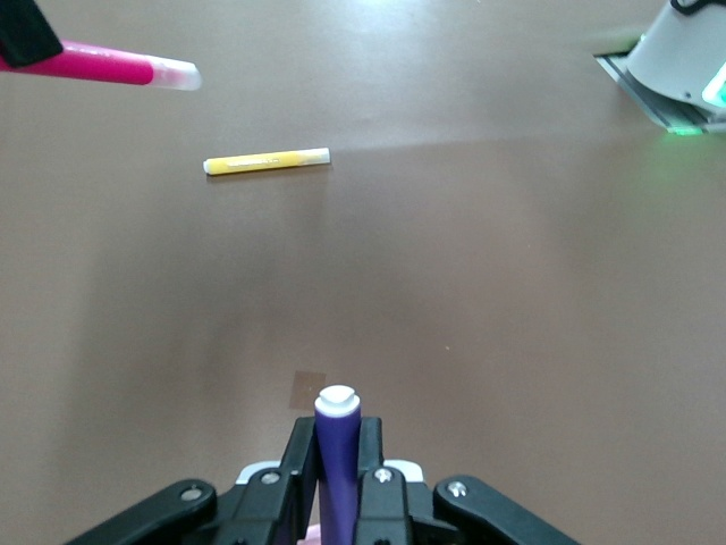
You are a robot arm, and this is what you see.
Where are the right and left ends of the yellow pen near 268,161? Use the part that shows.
329,155 and 204,167
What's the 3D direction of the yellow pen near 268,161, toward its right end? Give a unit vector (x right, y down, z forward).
[0.98, -0.13, 0.16]
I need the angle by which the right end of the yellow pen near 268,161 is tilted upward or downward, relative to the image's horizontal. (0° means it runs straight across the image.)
up by 5°
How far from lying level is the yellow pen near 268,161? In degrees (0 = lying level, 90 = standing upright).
1°
